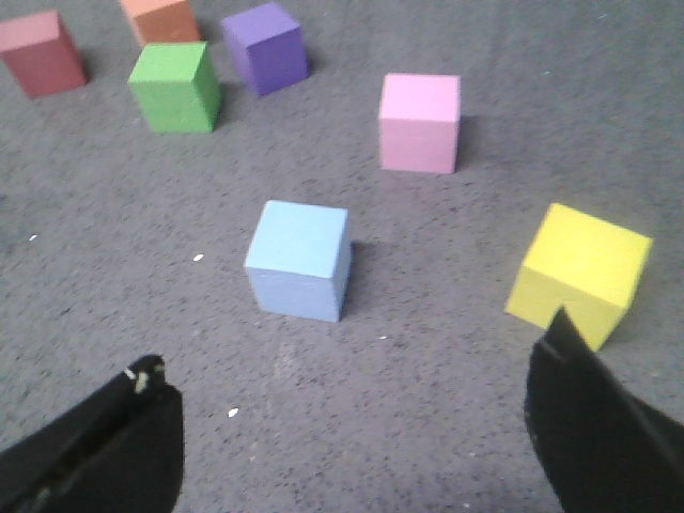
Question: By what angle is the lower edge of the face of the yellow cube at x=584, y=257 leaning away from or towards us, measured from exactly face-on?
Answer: 37° towards

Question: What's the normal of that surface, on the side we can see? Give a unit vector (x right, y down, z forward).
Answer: [-0.05, -0.57, -0.82]

